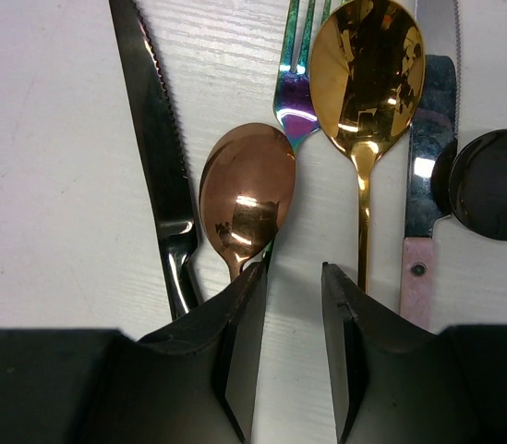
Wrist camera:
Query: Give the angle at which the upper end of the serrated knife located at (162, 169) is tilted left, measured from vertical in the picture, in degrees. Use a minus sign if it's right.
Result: 11
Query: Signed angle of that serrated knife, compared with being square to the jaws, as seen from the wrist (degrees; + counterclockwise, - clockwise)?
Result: 11
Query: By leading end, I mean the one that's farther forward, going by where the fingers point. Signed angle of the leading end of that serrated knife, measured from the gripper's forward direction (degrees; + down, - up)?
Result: -49
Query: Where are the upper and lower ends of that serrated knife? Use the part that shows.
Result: (129, 0) and (191, 314)
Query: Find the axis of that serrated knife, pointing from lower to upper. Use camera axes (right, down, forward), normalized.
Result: x=-0.16, y=-0.98, z=-0.12
